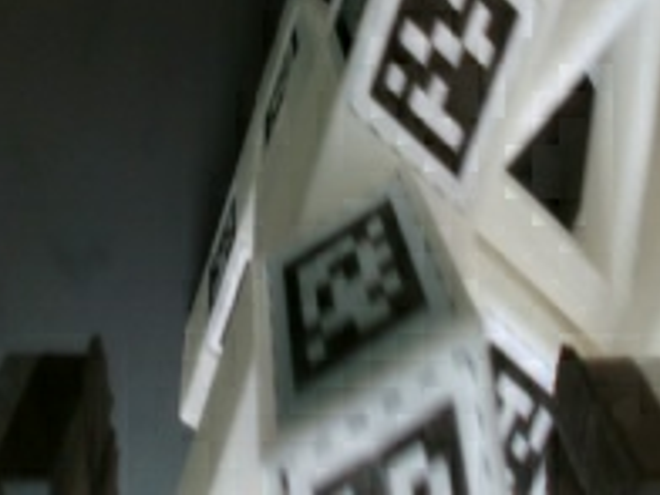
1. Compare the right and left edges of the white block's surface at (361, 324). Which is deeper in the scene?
The left edge
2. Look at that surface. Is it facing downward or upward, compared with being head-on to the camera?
Upward
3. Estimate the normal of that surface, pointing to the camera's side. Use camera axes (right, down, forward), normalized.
x=-0.27, y=-0.84, z=-0.47
